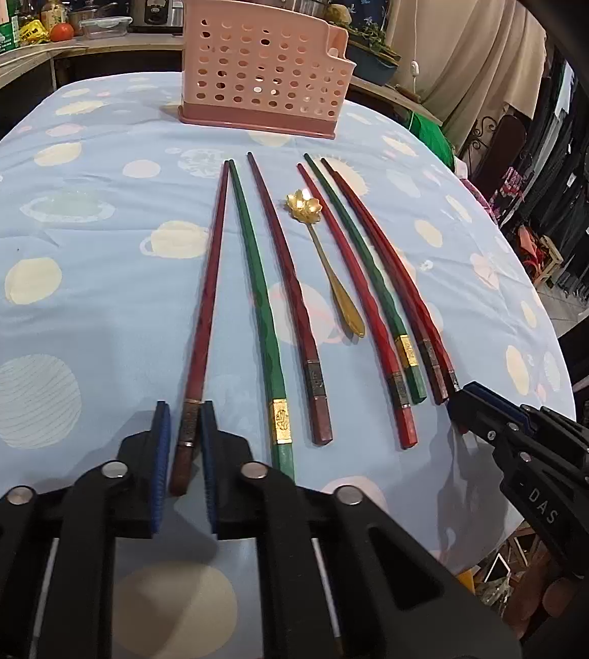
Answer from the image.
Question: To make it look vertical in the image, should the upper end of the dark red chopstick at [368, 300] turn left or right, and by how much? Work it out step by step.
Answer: Ends: upper [298, 163]; lower [409, 447]
Result: turn it 21 degrees right

